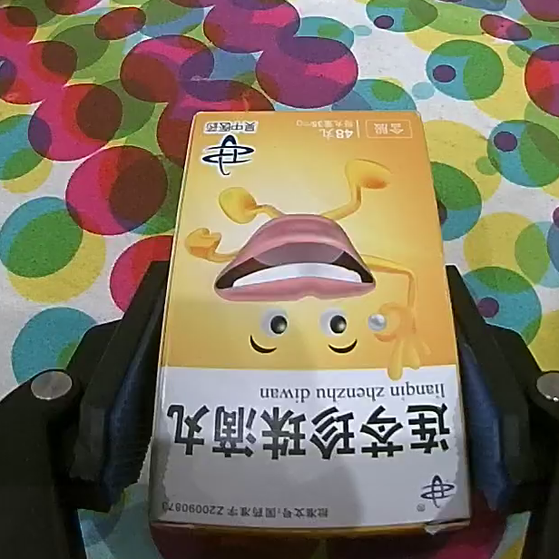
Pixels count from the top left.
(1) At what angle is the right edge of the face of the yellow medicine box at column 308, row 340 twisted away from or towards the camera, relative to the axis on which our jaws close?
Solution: 0°
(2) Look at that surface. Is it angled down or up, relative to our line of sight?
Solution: up
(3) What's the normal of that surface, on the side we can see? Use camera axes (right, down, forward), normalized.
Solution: x=-0.04, y=-0.42, z=-0.91
